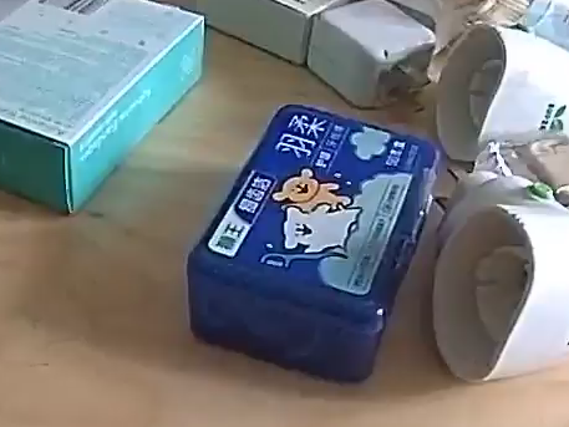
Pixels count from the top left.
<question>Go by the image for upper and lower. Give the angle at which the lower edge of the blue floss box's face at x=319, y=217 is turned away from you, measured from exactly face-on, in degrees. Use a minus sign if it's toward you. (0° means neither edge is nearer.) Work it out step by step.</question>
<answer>Normal (right, down, forward): x=0.09, y=-0.74, z=-0.66
Result: -48</answer>
